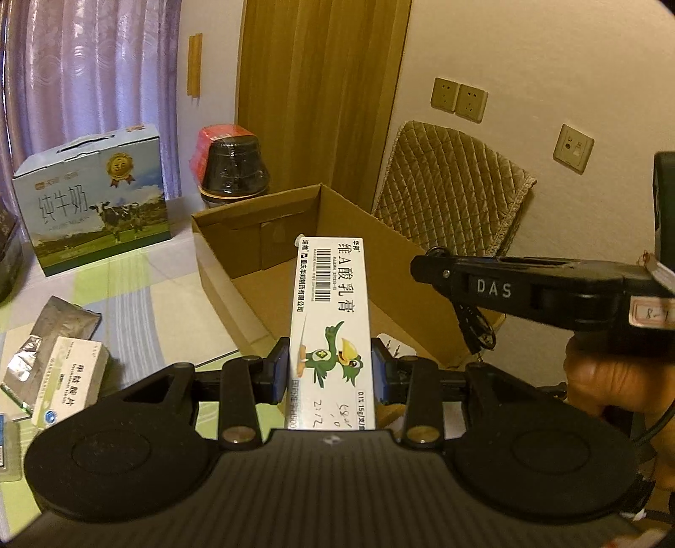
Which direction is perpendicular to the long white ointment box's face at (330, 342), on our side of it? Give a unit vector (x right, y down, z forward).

[0.04, -0.61, -0.79]

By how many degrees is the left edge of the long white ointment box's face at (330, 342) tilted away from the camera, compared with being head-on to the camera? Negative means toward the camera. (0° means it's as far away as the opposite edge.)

-1

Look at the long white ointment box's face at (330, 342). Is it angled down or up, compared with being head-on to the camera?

up

